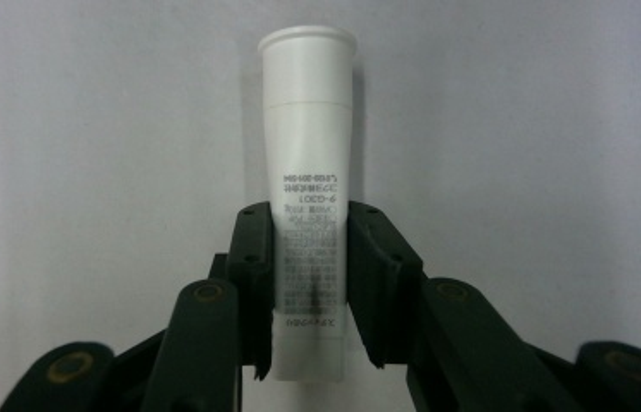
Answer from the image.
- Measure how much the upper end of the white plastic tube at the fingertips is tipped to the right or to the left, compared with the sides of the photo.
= 0°
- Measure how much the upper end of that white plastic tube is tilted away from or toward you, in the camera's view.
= Toward by 8°
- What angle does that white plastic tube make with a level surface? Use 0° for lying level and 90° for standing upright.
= 8°
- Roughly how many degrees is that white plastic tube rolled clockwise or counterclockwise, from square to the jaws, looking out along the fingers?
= CCW by 1°
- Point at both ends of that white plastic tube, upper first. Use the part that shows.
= (309, 26) and (310, 381)
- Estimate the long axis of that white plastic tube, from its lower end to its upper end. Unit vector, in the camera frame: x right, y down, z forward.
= (0.00, -0.99, -0.12)
